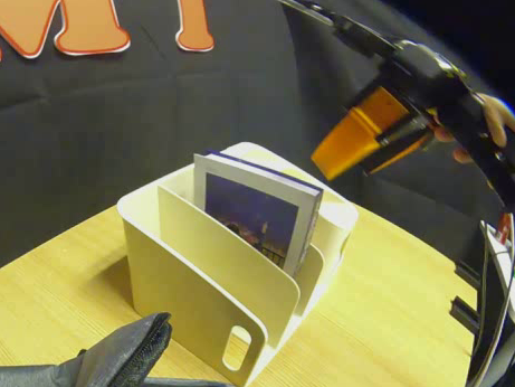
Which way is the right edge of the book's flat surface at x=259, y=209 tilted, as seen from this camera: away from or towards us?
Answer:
Towards
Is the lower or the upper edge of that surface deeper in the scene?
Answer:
Lower
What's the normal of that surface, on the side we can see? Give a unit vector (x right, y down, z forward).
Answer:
x=-0.50, y=0.32, z=-0.80
